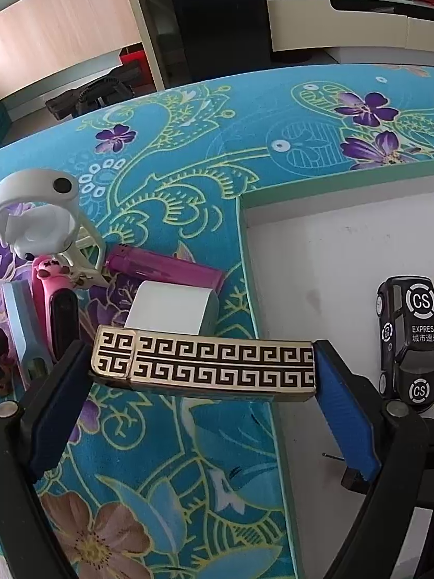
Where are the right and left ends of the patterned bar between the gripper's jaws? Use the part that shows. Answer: <316, 372> and <92, 354>
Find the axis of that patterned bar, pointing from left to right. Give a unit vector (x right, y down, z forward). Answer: x=1.00, y=0.07, z=-0.01
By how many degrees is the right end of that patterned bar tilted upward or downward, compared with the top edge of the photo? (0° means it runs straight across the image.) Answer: downward by 5 degrees
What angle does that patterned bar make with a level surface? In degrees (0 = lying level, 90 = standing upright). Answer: 9 degrees
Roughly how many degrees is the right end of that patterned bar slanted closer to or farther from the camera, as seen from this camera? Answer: closer to the camera by 2 degrees
